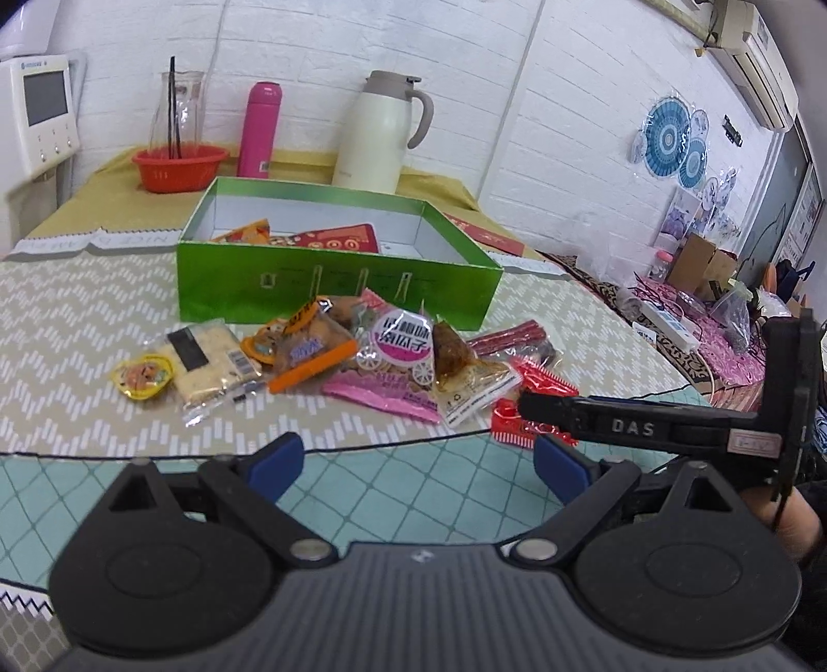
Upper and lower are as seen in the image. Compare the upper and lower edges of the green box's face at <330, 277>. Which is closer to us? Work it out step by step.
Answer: Normal (right, down, forward): x=0.31, y=0.60, z=-0.74
Result: Upper
